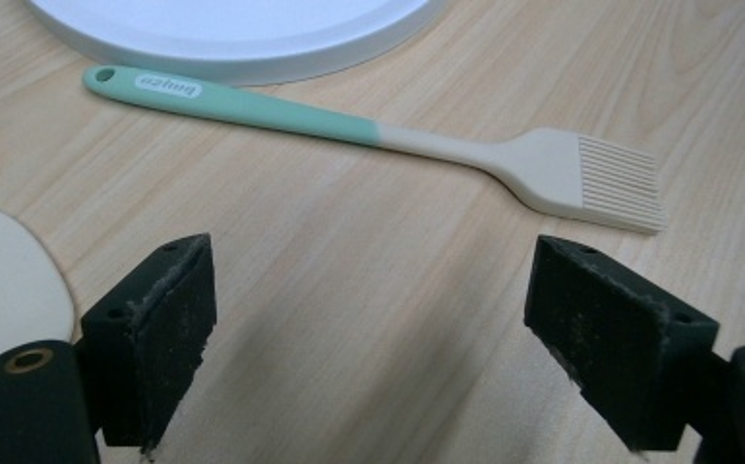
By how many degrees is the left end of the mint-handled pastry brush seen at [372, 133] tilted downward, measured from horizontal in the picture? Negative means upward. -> -12
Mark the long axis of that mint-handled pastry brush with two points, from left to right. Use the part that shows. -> [84, 74] and [675, 197]
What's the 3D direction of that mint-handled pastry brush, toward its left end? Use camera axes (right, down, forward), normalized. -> (-0.98, -0.22, -0.02)
